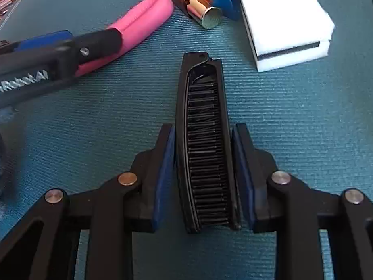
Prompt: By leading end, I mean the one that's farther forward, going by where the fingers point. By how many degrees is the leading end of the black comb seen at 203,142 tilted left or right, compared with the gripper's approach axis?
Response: left by 5 deg

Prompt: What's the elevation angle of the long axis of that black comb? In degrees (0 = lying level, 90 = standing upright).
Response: 0 deg

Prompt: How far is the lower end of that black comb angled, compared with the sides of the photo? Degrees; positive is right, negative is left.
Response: 4

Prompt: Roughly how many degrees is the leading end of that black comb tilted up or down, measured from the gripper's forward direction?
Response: up by 35 deg

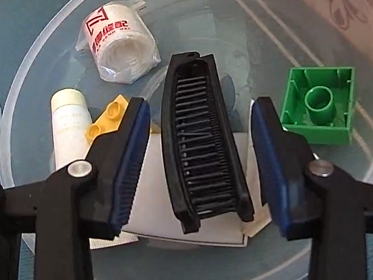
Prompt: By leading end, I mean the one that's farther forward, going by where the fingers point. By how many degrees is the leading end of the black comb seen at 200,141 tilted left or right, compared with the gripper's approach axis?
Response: left by 5 deg

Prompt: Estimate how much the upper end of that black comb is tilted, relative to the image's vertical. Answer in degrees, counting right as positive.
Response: -6

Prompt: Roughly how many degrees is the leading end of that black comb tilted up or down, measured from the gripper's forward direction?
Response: up by 11 deg

